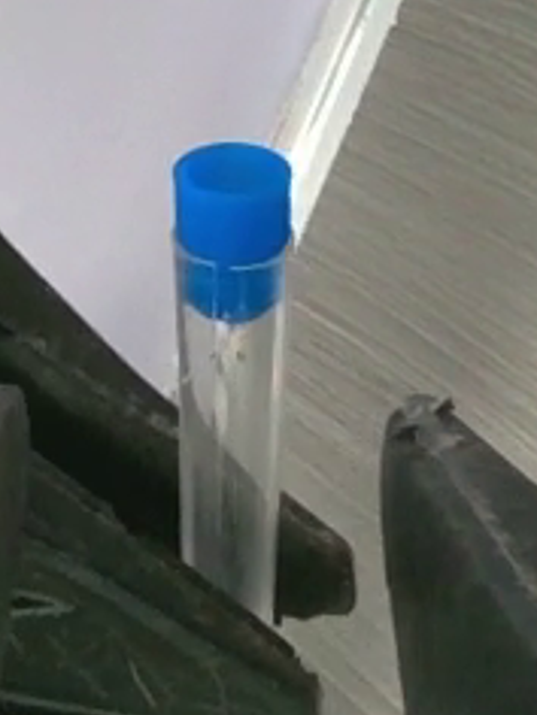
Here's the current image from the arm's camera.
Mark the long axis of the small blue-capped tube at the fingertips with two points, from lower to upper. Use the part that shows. x=224, y=622 and x=242, y=143
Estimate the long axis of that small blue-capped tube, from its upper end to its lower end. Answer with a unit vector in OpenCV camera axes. x=-0.04, y=0.77, z=0.64
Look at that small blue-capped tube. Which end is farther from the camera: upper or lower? lower
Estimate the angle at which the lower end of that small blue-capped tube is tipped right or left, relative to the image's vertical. left by 2°
